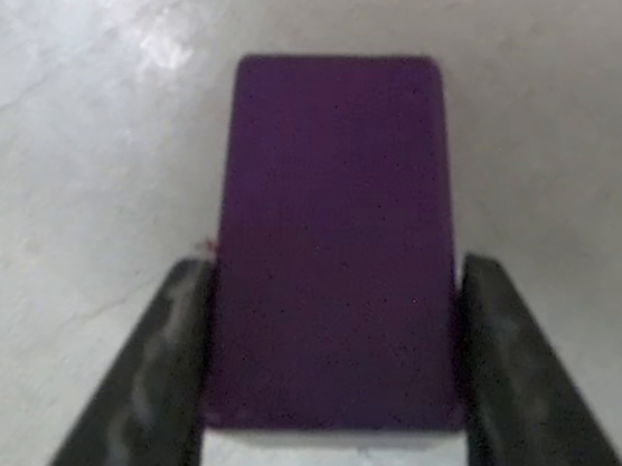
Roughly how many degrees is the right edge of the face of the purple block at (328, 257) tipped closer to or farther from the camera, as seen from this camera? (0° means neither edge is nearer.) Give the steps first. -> Normal (right, down, forward): [-0.03, -0.18, -0.98]
Result: 1° closer
